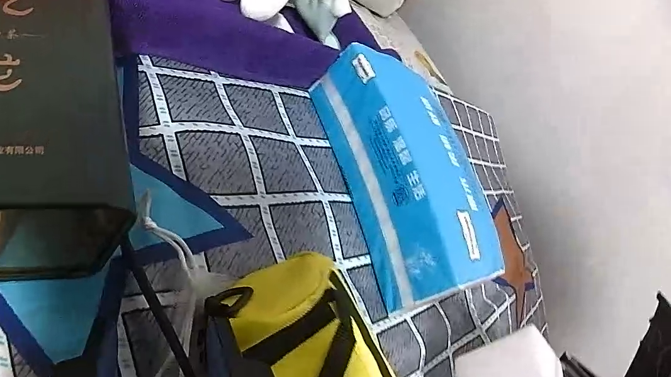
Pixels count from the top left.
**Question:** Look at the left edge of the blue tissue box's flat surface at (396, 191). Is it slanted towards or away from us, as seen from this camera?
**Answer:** Away.

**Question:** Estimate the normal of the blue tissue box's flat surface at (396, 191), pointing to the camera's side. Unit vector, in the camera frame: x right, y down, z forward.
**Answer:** x=-0.71, y=-0.02, z=-0.70

